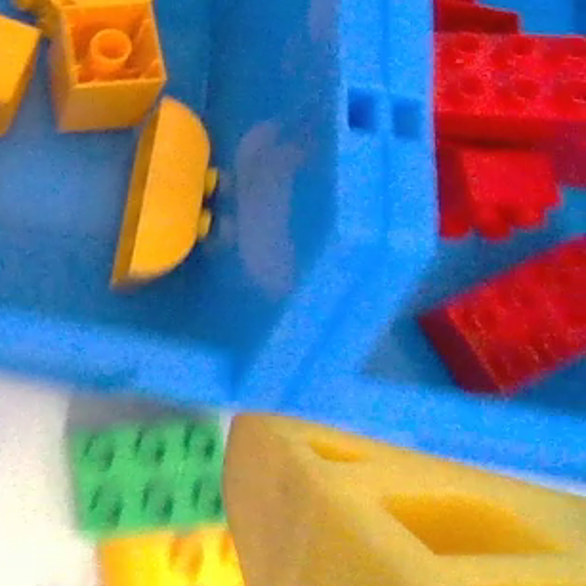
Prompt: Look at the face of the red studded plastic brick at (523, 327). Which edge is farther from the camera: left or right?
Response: right

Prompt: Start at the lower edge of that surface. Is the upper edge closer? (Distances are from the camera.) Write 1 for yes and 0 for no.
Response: 0

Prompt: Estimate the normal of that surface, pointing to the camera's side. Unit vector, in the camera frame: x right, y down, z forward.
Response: (0.34, -0.22, -0.92)

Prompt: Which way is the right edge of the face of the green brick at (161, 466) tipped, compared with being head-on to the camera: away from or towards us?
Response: away

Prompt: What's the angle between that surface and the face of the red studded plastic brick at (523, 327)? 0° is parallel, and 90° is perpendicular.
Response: 8 degrees

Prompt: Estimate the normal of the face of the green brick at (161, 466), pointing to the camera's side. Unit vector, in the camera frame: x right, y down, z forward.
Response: (0.44, -0.15, -0.88)

